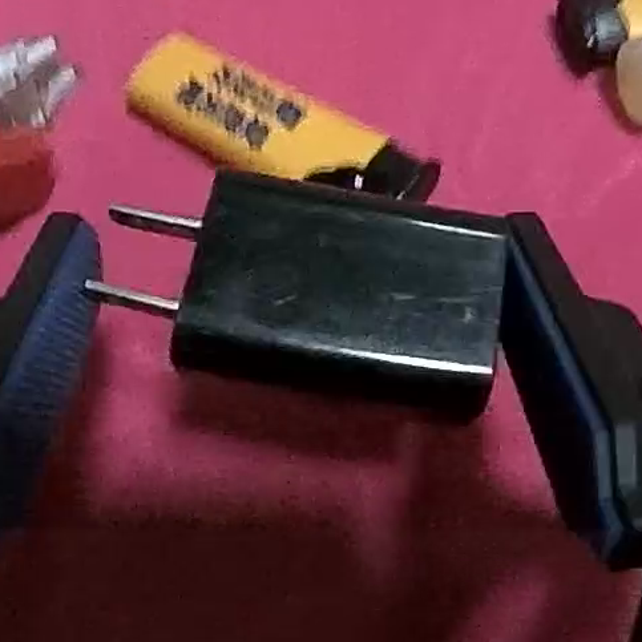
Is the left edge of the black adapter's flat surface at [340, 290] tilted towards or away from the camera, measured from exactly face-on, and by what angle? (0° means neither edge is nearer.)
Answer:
5° towards the camera
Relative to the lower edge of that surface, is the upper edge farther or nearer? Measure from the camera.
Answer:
Farther
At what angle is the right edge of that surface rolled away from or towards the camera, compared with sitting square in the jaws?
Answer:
1° away from the camera
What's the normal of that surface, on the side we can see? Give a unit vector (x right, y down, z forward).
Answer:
(0.06, -0.25, -0.97)
